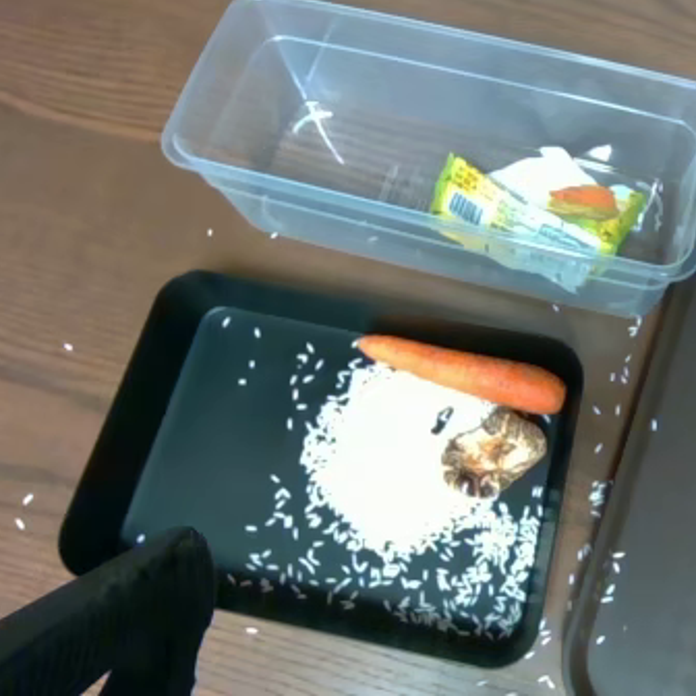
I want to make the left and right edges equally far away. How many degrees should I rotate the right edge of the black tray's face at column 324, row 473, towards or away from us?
Turn it away from us by 17°.
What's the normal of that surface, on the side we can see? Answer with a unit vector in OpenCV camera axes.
x=-0.25, y=-0.28, z=-0.93
